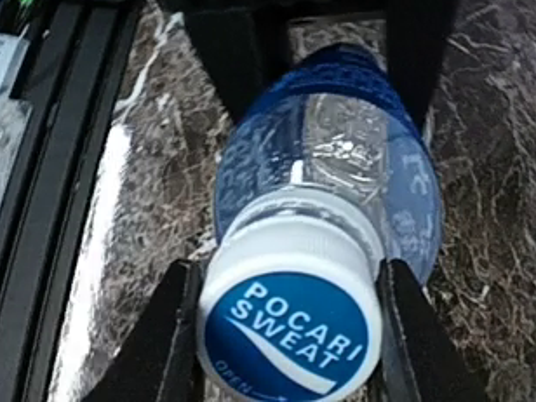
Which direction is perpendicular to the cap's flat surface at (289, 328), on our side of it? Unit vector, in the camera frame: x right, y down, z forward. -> x=-0.03, y=0.32, z=-0.95
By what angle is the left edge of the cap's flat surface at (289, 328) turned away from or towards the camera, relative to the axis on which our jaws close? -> 0°
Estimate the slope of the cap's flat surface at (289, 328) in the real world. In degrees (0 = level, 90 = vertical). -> 38°
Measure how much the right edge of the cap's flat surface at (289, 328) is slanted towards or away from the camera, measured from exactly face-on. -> 0°
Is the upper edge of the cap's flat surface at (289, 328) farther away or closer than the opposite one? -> Closer
